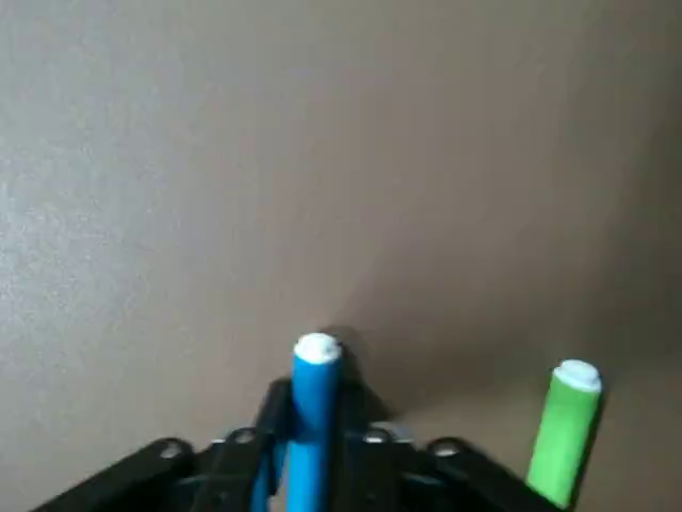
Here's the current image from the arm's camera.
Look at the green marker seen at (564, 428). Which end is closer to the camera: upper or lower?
Upper
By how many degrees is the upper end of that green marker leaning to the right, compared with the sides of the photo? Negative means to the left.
14
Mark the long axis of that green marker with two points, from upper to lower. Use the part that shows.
(581, 361) and (546, 500)
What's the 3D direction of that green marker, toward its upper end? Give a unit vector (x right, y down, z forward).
x=0.08, y=-0.97, z=-0.24
